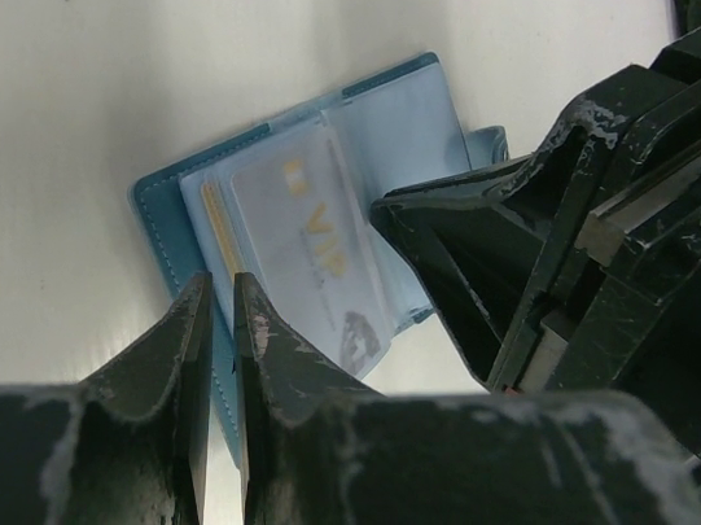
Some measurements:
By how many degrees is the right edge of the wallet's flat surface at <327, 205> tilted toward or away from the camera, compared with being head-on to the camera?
42° away
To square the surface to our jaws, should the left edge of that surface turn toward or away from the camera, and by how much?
turn it 32° away from the camera
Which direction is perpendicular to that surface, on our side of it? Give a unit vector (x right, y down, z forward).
x=0.69, y=0.01, z=-0.72
